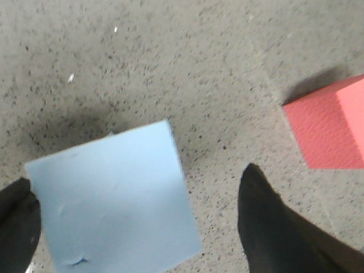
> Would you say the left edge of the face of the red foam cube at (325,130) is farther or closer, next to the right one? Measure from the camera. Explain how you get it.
Normal (right, down, forward): x=-0.88, y=0.37, z=-0.29
Result: Farther.
